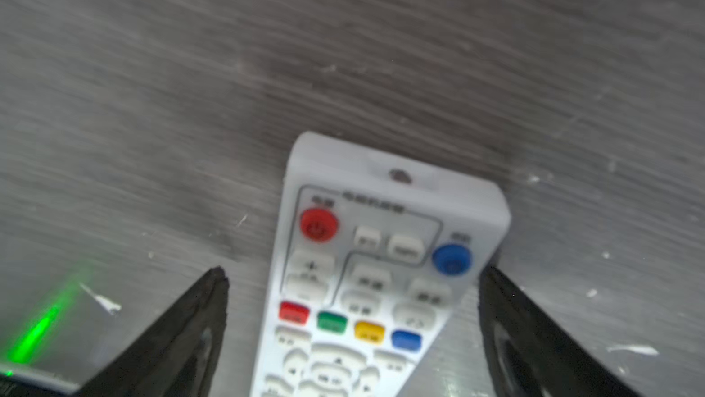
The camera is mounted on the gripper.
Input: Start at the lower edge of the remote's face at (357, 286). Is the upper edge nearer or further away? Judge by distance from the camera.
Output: Nearer
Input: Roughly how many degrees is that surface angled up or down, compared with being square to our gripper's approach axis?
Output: 1° down
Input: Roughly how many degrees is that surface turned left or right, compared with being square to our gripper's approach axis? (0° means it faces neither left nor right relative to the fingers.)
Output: 6° left
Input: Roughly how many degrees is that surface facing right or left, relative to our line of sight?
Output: 8° left
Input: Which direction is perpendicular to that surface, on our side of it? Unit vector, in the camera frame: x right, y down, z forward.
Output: (-0.09, 0.67, -0.74)
